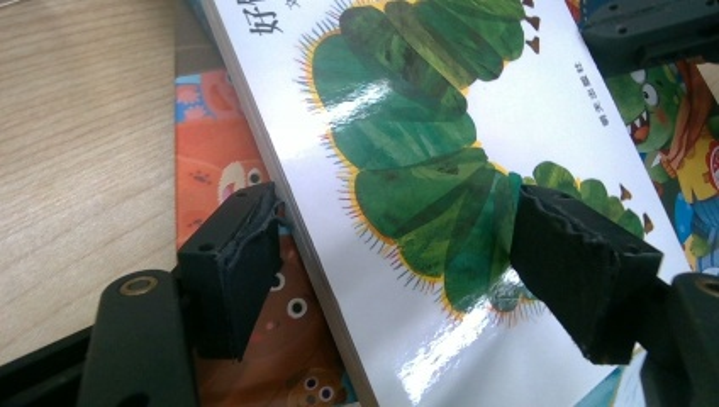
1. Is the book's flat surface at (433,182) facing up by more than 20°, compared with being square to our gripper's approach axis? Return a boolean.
true
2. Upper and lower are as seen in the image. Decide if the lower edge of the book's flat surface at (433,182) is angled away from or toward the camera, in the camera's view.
toward
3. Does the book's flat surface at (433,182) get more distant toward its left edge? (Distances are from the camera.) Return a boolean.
false
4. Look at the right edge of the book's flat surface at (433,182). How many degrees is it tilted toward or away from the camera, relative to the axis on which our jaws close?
20° away
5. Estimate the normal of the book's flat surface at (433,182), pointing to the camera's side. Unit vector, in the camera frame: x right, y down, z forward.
(0.33, -0.19, -0.92)
